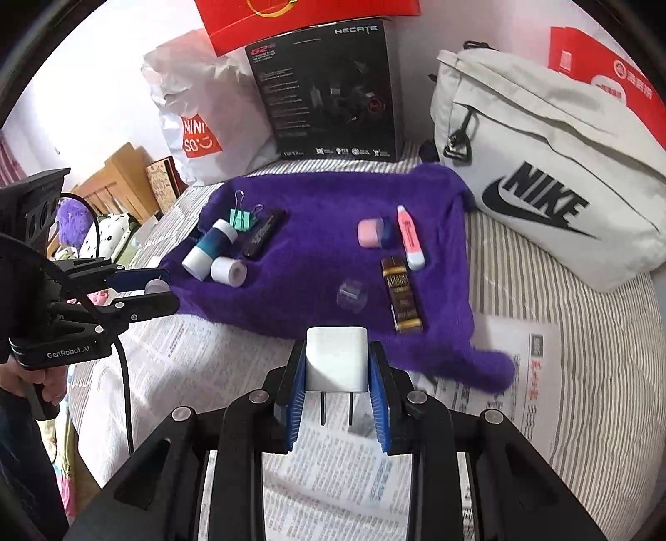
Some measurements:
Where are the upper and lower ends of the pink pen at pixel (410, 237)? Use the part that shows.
(401, 205) and (418, 270)
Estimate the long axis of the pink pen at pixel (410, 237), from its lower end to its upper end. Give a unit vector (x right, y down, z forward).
(0.01, -0.79, 0.61)
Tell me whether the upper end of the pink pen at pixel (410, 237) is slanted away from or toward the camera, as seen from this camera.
away from the camera
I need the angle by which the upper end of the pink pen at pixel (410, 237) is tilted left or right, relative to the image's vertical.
left by 15 degrees
